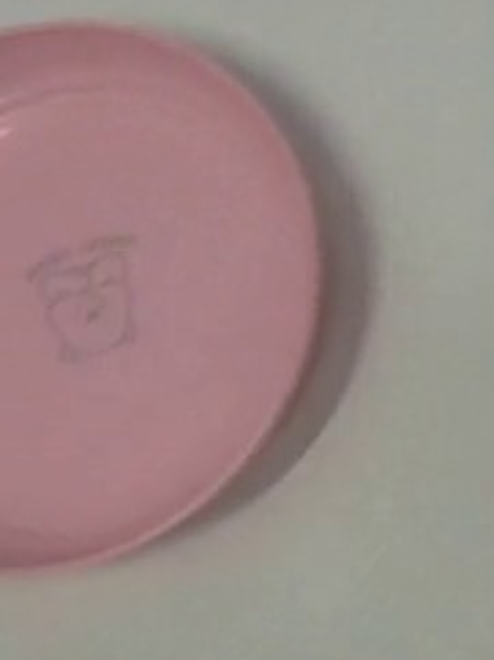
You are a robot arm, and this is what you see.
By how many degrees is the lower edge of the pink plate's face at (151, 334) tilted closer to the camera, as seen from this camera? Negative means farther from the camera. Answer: 14
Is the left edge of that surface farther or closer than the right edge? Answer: Farther.
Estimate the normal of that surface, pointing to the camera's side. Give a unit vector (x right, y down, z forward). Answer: x=-0.54, y=-0.20, z=-0.82
